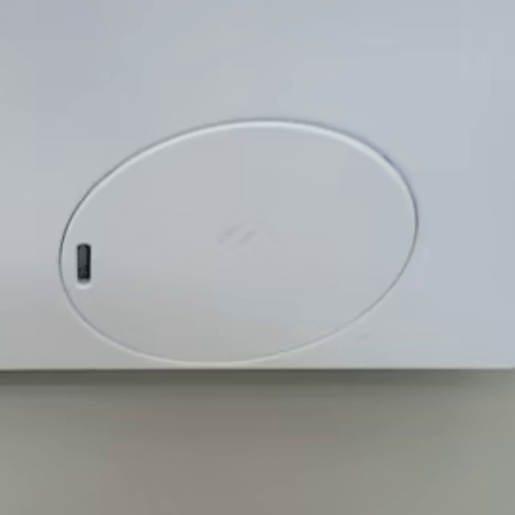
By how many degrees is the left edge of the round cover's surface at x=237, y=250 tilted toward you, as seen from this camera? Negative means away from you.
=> 2
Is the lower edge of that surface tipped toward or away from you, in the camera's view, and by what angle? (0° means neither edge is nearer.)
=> Away from me by 49°
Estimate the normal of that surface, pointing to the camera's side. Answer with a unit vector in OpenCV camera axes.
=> x=0.03, y=0.76, z=-0.65
